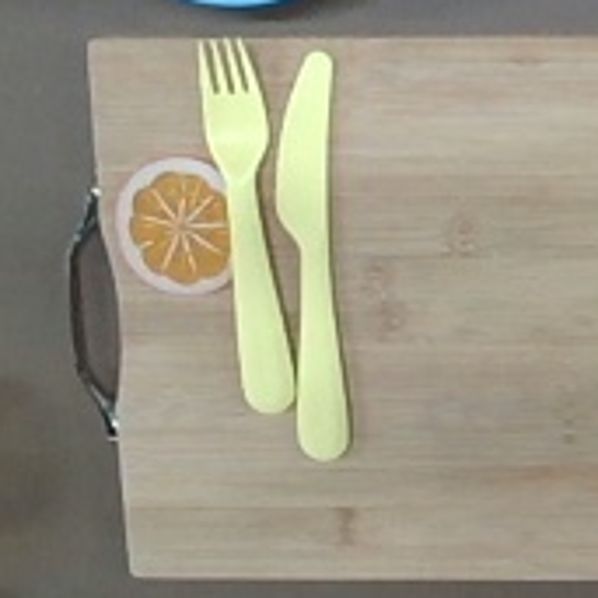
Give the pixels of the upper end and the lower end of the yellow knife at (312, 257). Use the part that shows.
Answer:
(298, 54) and (327, 460)
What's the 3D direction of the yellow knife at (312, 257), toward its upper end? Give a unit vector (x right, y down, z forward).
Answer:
[-0.07, -0.97, -0.24]
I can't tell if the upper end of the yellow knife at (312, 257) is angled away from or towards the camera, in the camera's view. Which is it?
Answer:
Towards the camera
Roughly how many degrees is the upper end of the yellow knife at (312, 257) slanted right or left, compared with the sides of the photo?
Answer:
Left by 4°
